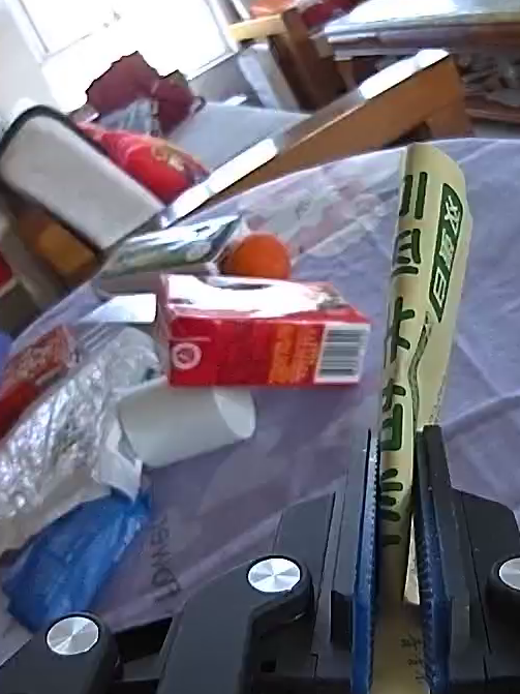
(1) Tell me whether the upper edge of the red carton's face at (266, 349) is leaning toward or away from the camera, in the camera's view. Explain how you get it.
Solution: Normal (right, down, forward): [0.27, 0.29, -0.92]
Result: toward the camera
